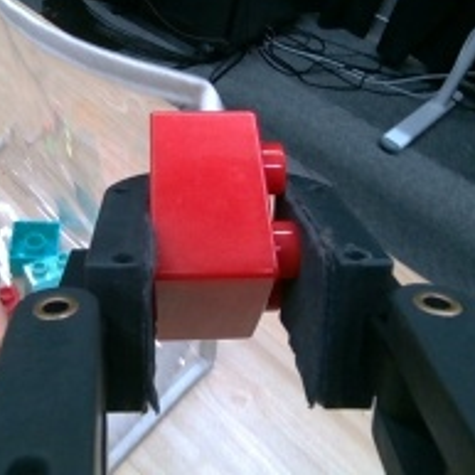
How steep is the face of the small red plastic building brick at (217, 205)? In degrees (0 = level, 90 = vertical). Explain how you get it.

Normal (right, down, forward): [0.09, -0.46, -0.89]
Up: [0.25, -0.63, -0.74]
Result: 16 deg

